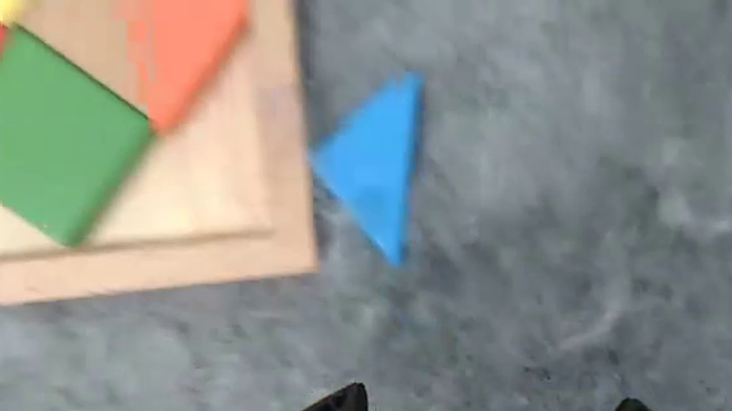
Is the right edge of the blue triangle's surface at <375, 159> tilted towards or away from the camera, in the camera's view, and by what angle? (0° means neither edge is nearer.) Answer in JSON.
{"direction": "away", "degrees": 1}

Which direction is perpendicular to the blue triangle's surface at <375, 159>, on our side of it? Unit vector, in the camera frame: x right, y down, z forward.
x=0.01, y=0.00, z=-1.00

